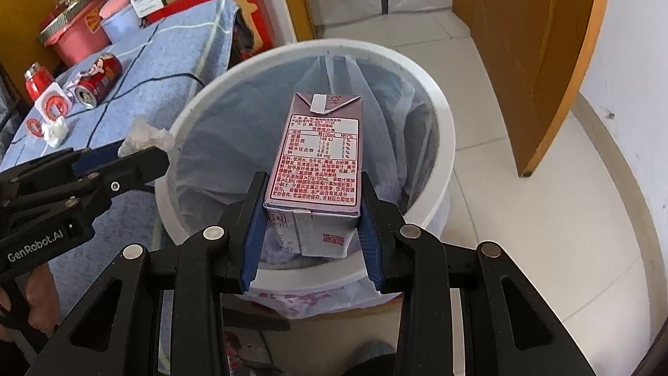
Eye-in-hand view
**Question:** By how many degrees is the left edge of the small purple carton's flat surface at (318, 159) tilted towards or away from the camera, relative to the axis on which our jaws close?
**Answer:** 3 degrees away from the camera

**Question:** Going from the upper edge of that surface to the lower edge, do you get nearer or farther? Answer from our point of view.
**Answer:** nearer

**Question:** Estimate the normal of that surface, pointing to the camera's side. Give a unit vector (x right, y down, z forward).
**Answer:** [0.02, -0.52, -0.86]

